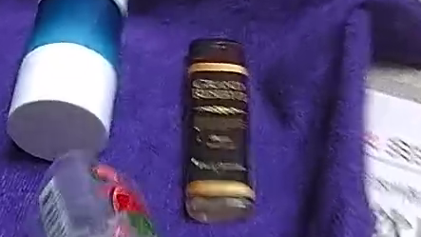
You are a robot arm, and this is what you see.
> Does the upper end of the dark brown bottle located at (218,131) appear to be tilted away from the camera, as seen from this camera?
Yes.
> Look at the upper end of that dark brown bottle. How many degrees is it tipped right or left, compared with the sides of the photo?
1 degree left.
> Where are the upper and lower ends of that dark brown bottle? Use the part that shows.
(216,39) and (219,223)
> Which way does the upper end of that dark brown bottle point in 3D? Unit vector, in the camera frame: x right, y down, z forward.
(0.00, -0.79, 0.62)
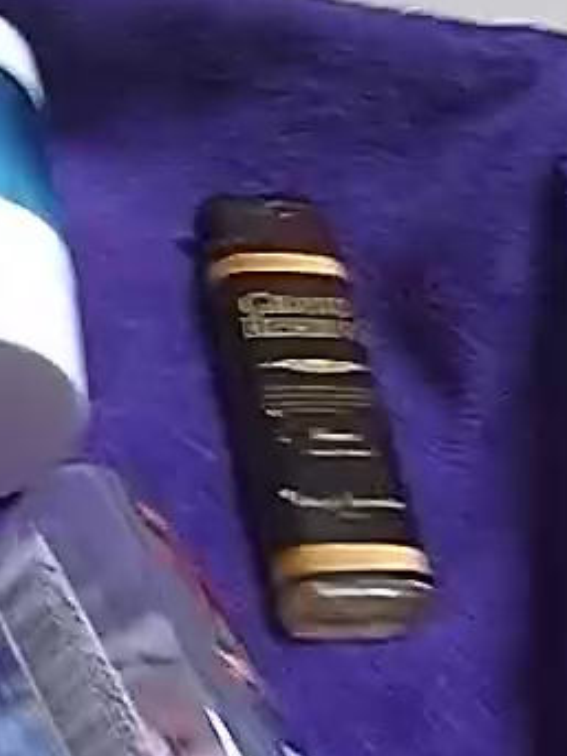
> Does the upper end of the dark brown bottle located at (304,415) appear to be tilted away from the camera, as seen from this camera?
Yes.
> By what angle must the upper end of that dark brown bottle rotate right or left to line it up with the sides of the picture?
Turn it 14 degrees right.
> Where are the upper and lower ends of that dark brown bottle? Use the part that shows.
(240,188) and (356,645)
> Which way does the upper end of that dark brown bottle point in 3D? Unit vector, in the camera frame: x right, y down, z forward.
(-0.20, -0.76, 0.62)
